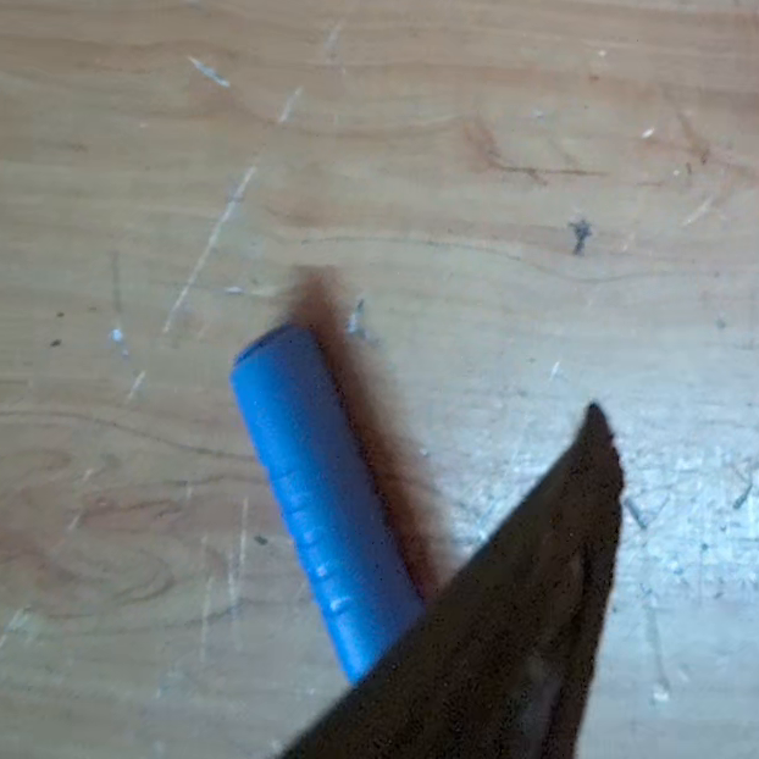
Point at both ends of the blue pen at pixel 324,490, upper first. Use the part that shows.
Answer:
264,333 and 388,657
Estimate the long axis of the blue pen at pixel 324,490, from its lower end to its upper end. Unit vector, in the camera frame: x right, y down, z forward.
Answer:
[-0.40, -0.90, -0.18]
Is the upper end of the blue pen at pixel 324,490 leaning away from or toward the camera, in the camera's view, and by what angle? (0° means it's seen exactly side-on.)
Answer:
Toward by 14 deg
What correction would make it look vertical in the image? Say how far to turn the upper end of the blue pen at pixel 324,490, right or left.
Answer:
Turn it right by 21 deg
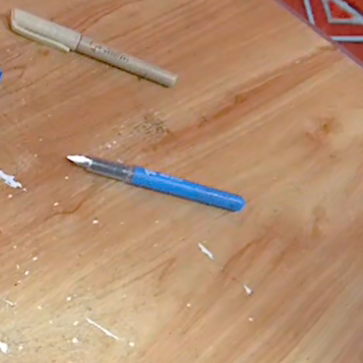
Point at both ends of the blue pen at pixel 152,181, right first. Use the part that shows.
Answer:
245,205 and 67,158
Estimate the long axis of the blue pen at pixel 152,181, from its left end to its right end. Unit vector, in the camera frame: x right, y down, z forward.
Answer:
[0.90, 0.27, 0.34]
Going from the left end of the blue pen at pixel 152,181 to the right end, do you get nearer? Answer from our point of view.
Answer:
No
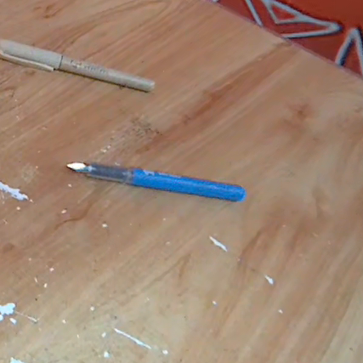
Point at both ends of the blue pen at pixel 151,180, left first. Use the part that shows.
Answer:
68,166 and 245,195
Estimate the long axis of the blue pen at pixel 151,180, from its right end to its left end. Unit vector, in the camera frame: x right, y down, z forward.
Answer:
[-0.92, -0.14, -0.37]
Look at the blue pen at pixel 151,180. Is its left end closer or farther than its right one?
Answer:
Closer
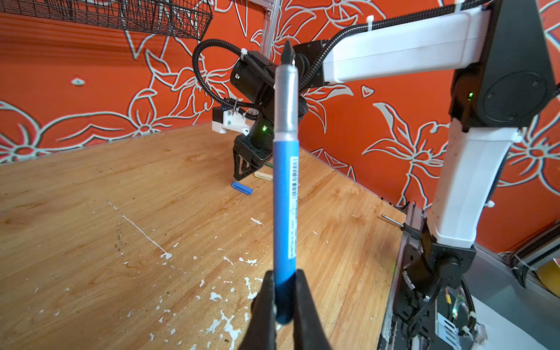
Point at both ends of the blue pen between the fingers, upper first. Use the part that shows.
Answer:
287,40 and 284,323
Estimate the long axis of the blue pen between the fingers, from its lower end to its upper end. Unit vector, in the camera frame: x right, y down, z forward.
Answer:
[0.01, -0.99, -0.12]
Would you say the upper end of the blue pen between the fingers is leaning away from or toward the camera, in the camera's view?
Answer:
Toward
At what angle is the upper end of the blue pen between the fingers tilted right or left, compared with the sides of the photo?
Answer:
Right by 1 deg
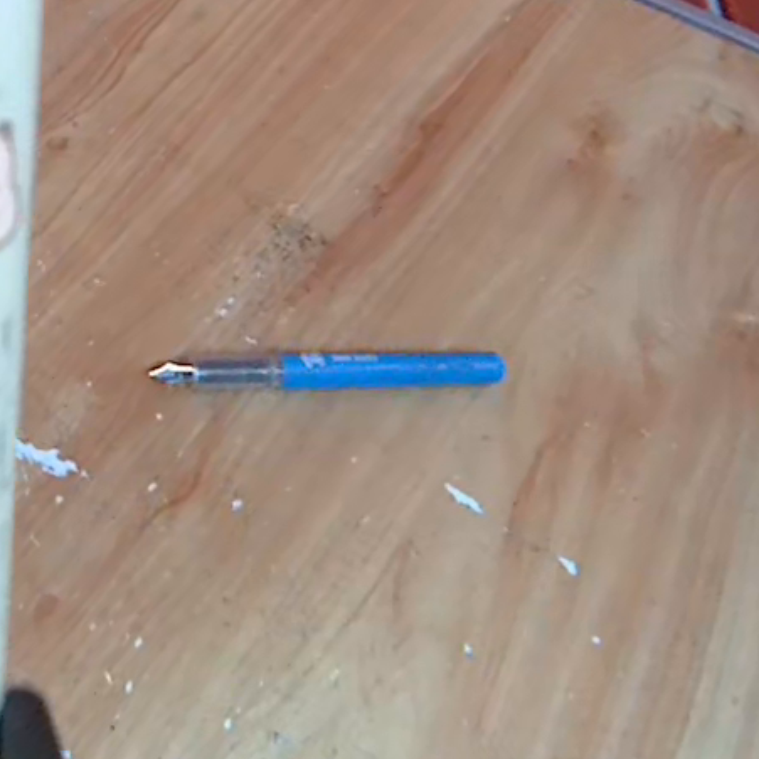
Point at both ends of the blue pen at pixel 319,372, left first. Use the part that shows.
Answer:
148,374 and 506,368
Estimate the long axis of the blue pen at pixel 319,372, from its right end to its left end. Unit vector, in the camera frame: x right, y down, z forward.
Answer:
[-0.93, 0.05, -0.35]
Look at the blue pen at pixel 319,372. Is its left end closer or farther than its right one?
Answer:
Closer
